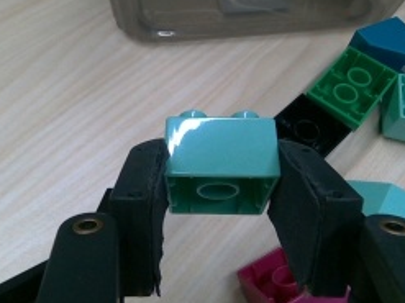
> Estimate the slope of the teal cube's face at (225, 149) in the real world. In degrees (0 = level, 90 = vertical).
6 degrees
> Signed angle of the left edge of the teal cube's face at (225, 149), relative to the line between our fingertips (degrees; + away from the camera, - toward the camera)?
0
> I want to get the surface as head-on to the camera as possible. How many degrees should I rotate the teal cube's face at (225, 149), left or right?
turn it left by 5 degrees
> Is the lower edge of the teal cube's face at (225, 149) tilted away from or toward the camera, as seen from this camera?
toward the camera
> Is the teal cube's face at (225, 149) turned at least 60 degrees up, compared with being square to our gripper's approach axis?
no
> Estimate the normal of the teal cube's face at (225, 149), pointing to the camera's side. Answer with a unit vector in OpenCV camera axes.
x=0.03, y=-0.43, z=-0.90
